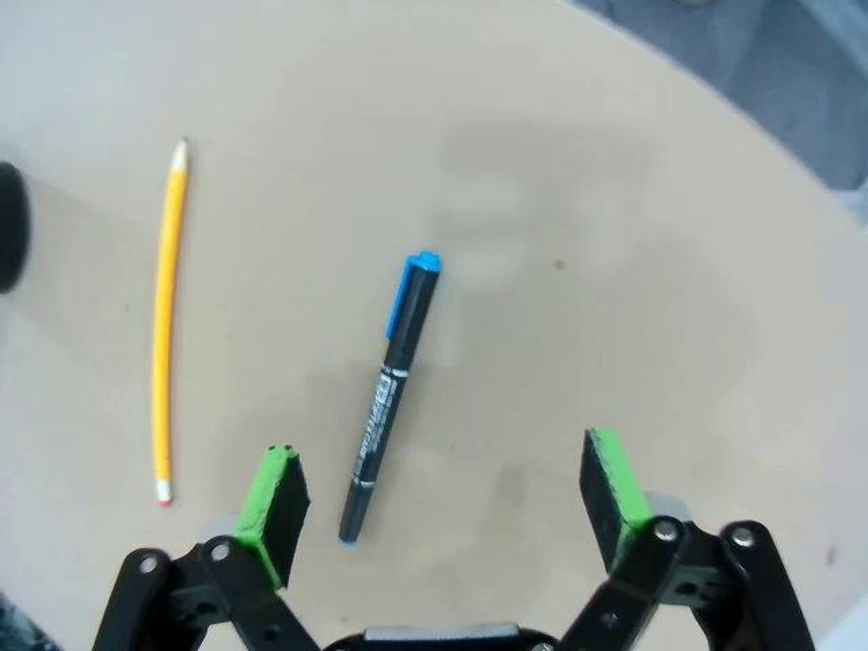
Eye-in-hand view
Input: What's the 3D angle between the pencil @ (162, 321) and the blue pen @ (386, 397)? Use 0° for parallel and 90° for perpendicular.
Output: 5°
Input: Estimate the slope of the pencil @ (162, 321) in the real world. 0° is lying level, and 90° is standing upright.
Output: 0°
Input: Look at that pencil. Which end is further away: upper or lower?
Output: Lower
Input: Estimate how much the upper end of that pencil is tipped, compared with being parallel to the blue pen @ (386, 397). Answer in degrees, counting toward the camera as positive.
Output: -2
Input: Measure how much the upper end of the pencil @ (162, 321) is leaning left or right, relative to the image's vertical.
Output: Right by 3°
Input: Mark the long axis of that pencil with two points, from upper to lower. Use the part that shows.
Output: (184, 139) and (165, 505)
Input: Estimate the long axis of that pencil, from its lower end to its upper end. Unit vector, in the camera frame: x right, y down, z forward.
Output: [0.20, -0.96, -0.22]
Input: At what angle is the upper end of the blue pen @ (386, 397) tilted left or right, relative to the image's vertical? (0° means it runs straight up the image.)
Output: Right by 16°
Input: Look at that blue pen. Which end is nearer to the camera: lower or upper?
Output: Upper
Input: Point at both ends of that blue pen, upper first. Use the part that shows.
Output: (427, 252) and (346, 543)
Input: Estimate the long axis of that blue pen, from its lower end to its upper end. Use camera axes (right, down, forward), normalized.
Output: [0.28, -0.94, -0.20]
